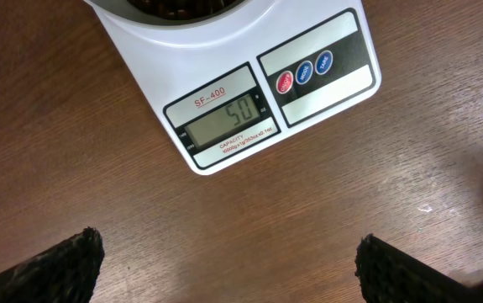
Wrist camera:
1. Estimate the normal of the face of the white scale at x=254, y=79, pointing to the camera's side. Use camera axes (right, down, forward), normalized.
[0.05, 0.36, -0.93]
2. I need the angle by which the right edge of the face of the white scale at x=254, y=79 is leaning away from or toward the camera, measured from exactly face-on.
6 degrees away from the camera
